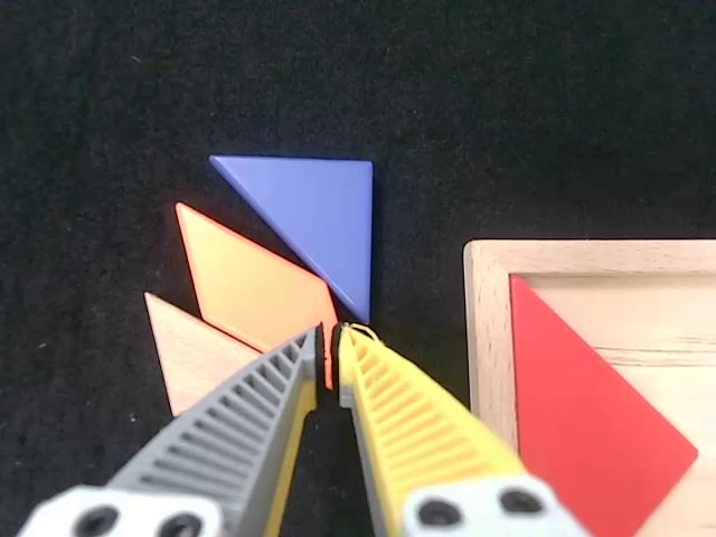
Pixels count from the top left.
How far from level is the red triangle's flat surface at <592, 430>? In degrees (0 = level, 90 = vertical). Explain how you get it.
Normal (right, down, forward): x=0.06, y=-0.22, z=-0.97
Up: x=0.06, y=-0.18, z=-0.98
Result: 2°

